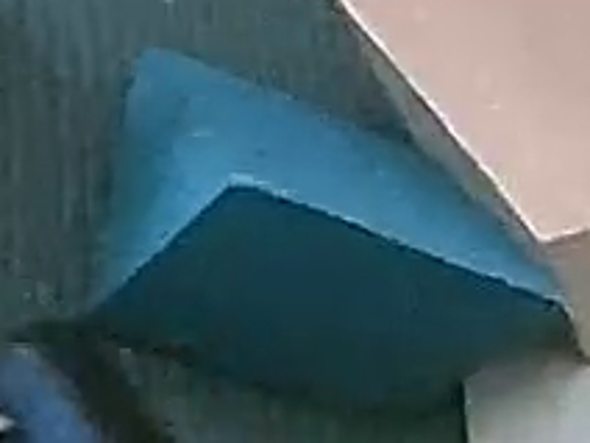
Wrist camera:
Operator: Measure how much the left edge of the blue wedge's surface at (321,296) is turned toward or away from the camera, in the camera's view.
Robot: Away from the camera by 5 degrees
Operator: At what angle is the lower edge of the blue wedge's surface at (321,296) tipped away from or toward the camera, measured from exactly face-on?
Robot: Away from the camera by 57 degrees
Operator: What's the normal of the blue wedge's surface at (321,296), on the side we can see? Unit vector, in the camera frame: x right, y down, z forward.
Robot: [-0.05, 0.82, -0.57]
